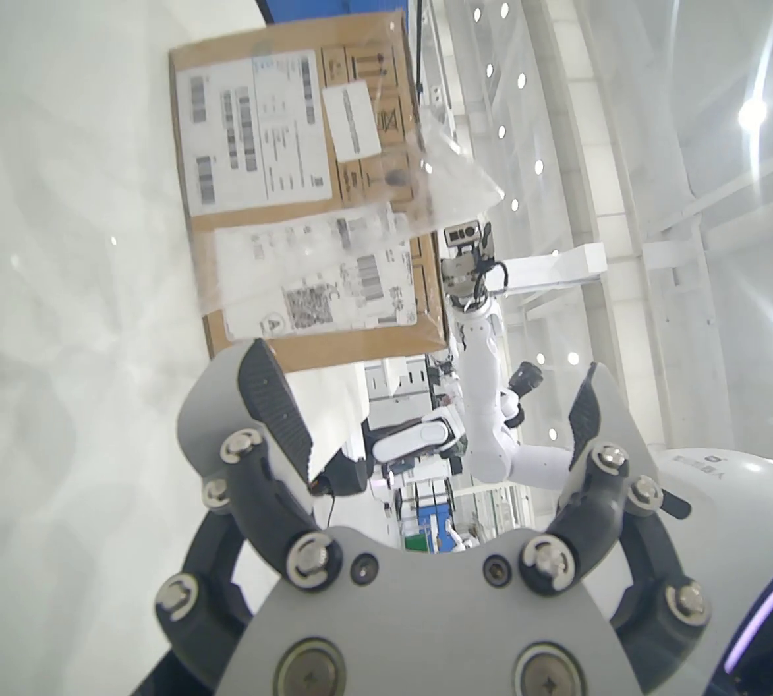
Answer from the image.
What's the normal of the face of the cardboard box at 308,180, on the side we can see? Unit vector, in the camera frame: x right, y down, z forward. (-0.07, 0.07, -0.99)
